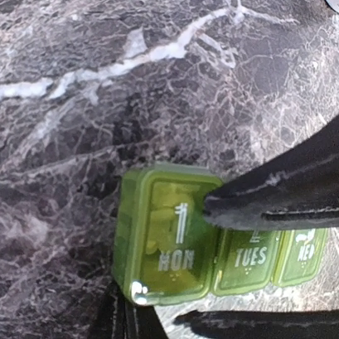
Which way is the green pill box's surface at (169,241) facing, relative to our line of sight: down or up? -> Down
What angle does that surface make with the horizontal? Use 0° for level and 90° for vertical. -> 2°
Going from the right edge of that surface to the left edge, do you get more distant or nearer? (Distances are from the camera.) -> Nearer
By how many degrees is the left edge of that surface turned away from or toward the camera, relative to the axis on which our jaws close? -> 15° toward the camera
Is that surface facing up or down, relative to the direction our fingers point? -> Up
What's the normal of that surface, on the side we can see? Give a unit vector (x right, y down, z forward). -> [0.41, 0.07, -0.91]
